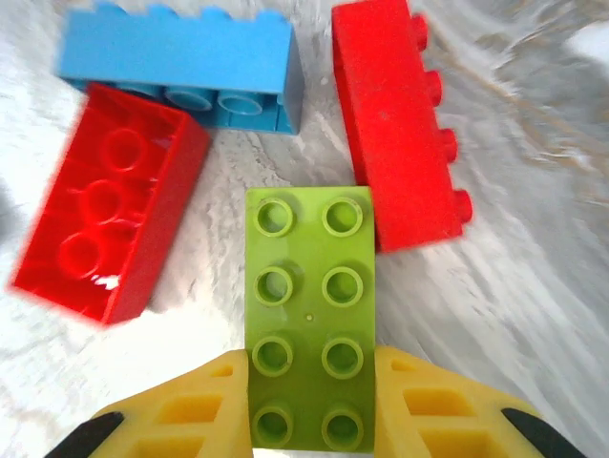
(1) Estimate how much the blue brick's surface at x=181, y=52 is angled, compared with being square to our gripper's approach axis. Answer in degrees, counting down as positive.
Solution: -30
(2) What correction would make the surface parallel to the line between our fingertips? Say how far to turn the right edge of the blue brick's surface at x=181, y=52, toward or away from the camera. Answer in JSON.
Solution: {"turn": "away", "degrees": 5}
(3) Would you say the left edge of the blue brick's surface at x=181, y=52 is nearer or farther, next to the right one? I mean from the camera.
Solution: Farther.
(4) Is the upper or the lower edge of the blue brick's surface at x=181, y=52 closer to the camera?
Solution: Lower.
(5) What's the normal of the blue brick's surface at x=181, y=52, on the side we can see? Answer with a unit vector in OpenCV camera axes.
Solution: [-0.10, -0.08, -0.99]
